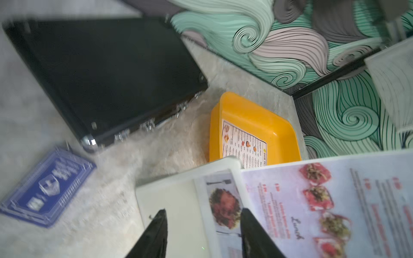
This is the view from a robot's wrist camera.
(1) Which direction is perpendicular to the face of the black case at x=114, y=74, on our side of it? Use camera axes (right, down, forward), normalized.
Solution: x=0.52, y=-0.34, z=-0.79
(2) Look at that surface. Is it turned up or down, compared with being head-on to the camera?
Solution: up
